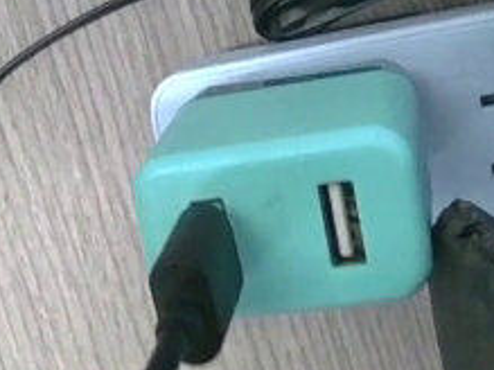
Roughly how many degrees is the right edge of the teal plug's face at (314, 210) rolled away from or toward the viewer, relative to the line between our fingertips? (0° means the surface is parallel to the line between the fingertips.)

6 deg toward the viewer

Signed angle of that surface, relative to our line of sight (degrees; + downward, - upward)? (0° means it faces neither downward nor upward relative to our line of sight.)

11

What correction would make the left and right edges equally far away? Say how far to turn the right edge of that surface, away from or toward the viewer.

0 deg

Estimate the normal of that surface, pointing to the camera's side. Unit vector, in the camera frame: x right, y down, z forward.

[-0.07, 0.16, -0.98]

